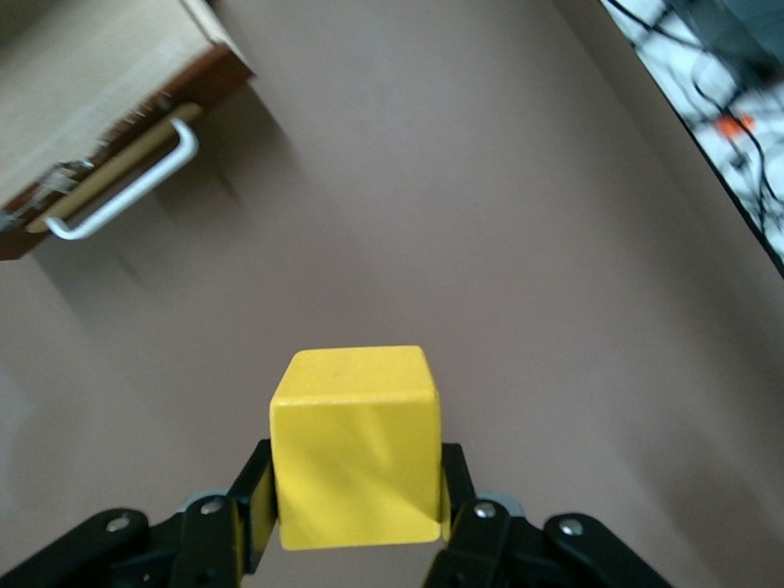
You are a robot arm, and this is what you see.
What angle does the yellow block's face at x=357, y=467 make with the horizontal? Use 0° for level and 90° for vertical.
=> 6 degrees
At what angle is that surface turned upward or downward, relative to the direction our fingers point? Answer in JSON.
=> {"direction": "down", "degrees": 1}
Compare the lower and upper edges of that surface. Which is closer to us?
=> upper
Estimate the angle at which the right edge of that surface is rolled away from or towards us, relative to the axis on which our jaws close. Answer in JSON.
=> {"direction": "away", "degrees": 1}
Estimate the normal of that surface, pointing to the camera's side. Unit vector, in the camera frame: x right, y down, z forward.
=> x=0.02, y=0.14, z=-0.99
